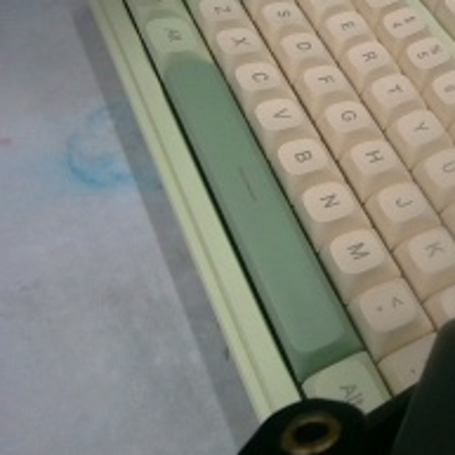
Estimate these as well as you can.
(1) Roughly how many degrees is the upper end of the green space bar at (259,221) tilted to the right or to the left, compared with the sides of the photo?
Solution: 26° left
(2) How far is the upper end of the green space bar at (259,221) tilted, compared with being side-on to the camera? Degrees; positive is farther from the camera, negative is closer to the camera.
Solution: 39
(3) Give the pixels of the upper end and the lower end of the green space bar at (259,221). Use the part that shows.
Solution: (179,59) and (331,365)
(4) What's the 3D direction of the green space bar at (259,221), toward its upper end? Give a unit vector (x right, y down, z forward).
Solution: [-0.31, -0.75, 0.59]
